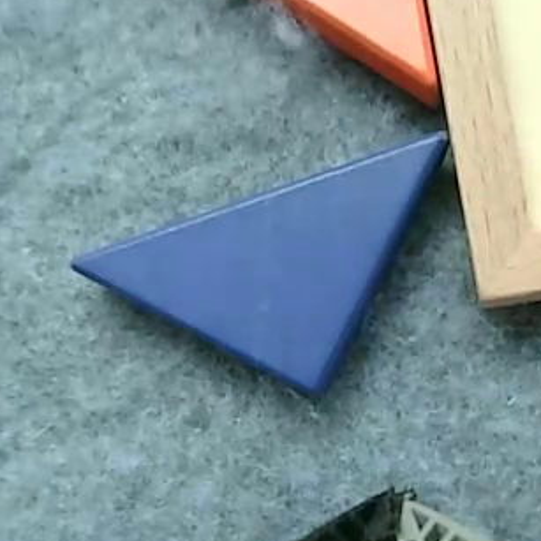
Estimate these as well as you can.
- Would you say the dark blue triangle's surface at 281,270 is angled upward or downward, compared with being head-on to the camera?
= Upward
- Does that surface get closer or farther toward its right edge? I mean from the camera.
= Closer
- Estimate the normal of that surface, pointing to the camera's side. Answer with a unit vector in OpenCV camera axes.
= [-0.25, -0.20, -0.95]
